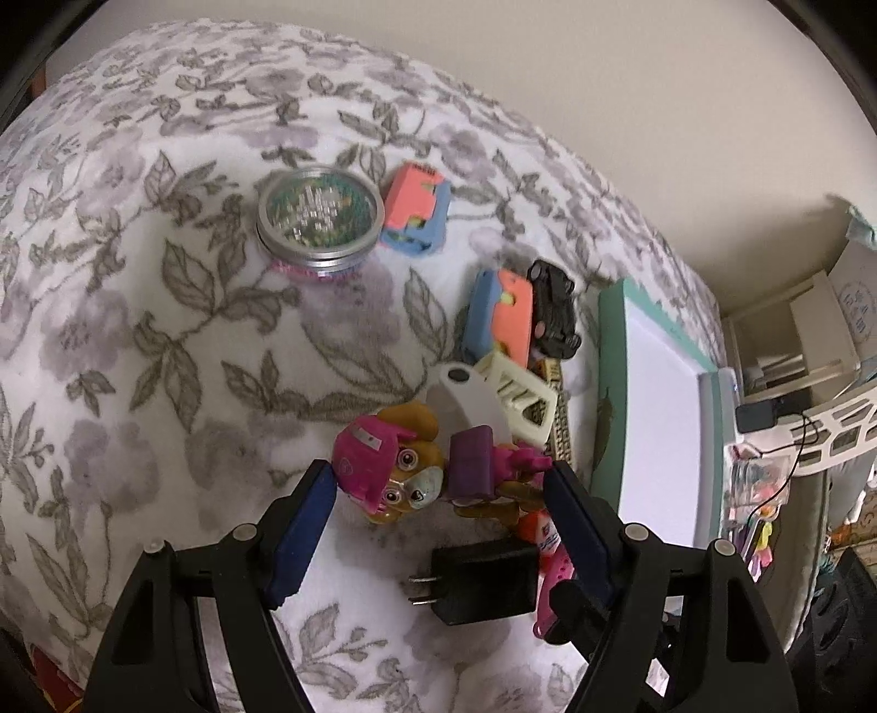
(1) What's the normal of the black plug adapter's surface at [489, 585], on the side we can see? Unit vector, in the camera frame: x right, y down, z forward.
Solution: x=0.26, y=-0.29, z=-0.92
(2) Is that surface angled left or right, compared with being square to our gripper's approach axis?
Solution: Right.
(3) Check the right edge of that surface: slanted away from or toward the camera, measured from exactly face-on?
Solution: Away from the camera.
